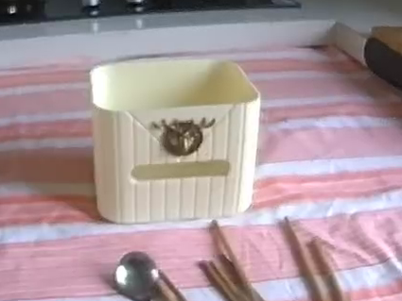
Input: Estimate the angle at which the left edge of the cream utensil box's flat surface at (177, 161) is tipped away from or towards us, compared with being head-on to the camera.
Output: Towards by 10 degrees
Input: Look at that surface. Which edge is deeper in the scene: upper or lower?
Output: Lower
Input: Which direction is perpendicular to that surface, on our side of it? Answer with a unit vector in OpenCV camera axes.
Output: x=0.19, y=0.46, z=-0.87
